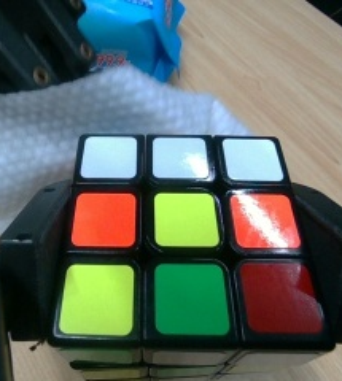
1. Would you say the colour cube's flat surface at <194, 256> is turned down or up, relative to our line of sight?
up
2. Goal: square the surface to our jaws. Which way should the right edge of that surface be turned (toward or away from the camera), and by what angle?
turn it away from the camera by 1°
